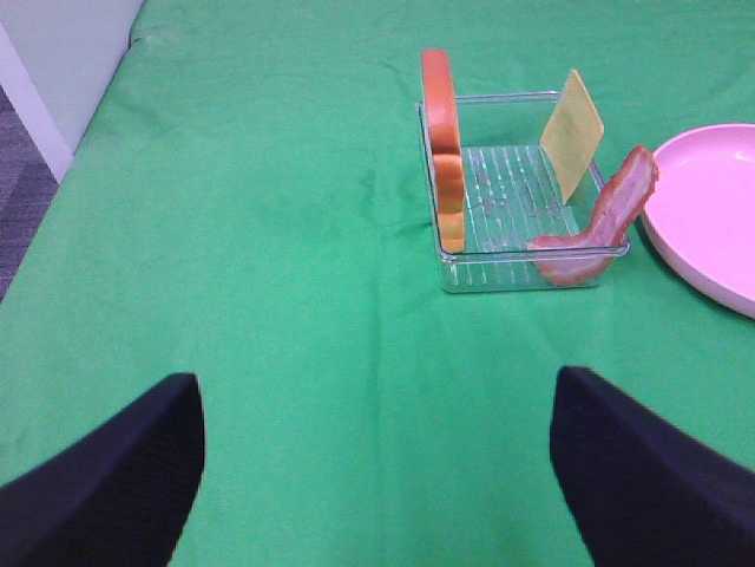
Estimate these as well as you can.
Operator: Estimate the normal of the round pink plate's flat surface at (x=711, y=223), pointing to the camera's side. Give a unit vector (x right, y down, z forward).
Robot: [0.00, -0.61, -0.80]
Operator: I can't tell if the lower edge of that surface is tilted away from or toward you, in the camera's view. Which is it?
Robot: Toward
